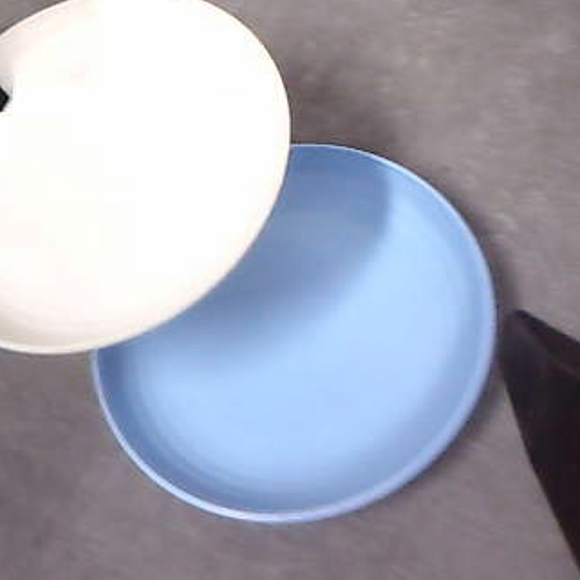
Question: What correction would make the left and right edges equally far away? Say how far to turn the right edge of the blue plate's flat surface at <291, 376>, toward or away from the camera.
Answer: turn it 9 deg away from the camera

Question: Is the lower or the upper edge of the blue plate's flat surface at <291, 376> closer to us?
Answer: lower

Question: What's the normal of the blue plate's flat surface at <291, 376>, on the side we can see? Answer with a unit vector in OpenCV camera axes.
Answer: [-0.15, -0.44, -0.89]

